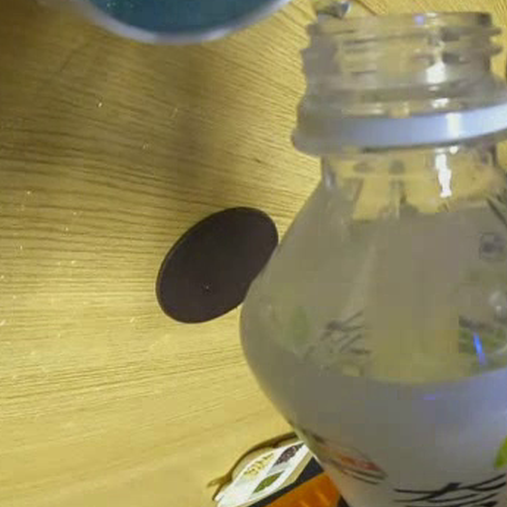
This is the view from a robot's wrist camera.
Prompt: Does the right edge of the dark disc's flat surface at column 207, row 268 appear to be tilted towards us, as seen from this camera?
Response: no

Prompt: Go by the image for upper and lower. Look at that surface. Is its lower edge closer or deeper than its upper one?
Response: deeper

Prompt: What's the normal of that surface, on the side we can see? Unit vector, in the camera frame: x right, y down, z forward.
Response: (0.51, 0.56, -0.66)

